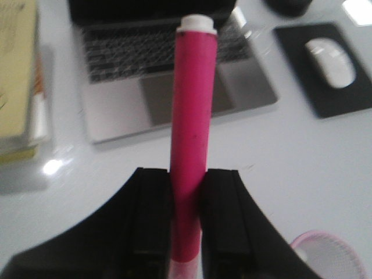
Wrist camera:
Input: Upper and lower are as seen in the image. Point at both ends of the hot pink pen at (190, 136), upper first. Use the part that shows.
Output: (197, 14) and (182, 262)
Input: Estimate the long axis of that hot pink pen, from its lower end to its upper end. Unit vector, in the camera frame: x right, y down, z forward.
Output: (0.05, -0.94, -0.32)
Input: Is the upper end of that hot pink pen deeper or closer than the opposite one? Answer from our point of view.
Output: closer
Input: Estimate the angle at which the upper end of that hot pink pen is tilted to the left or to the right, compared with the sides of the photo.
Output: right by 3°
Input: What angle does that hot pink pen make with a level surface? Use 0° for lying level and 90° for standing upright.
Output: 46°
